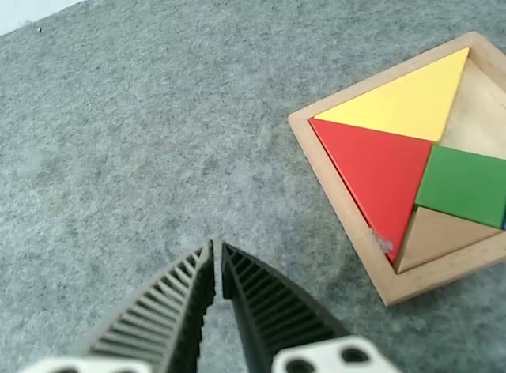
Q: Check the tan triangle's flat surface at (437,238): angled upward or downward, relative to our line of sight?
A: up
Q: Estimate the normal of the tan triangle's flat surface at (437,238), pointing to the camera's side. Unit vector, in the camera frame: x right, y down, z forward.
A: [-0.27, -0.45, -0.85]
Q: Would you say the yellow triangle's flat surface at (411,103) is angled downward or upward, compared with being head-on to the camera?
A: up
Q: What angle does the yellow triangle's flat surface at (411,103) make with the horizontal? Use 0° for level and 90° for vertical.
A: 1 degree
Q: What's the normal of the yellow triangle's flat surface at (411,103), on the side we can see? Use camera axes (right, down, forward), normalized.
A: [-0.28, -0.49, -0.83]
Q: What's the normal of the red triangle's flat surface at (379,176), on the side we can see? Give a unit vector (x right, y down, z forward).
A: [-0.29, -0.48, -0.83]
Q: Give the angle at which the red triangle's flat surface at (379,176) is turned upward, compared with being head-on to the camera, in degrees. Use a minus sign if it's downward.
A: 30
